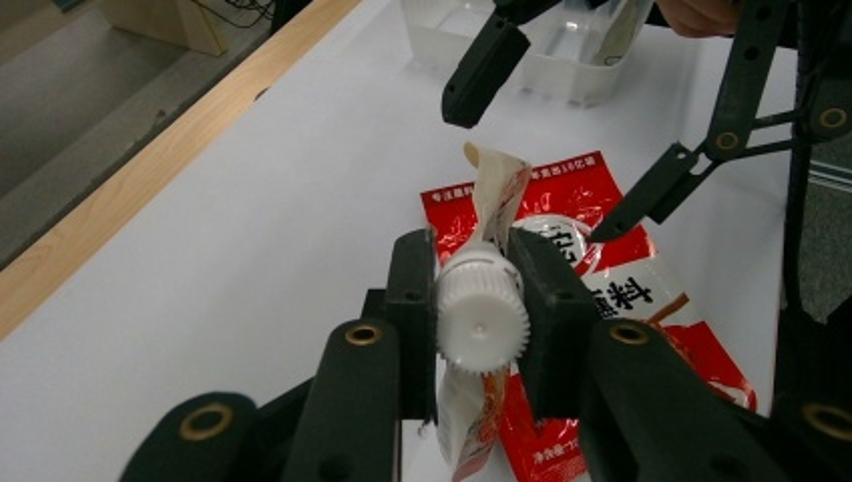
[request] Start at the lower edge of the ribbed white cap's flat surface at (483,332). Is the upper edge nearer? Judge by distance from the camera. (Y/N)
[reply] Y
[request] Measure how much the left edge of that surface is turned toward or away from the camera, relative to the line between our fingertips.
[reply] Away by 2°.
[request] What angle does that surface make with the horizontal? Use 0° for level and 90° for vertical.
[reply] 45°.
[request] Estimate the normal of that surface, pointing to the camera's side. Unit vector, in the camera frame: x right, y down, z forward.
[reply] x=-0.03, y=0.19, z=-0.98
